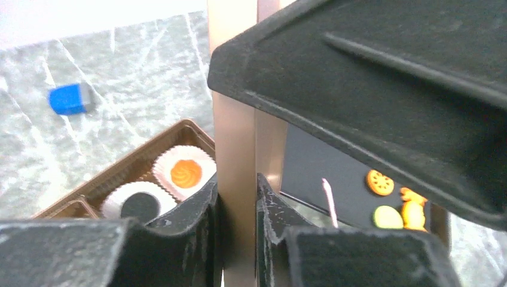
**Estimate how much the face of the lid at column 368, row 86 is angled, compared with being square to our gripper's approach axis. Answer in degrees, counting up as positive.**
24

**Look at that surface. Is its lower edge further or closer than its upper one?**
further

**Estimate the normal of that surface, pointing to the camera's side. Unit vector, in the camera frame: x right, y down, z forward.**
x=-0.34, y=0.42, z=-0.84

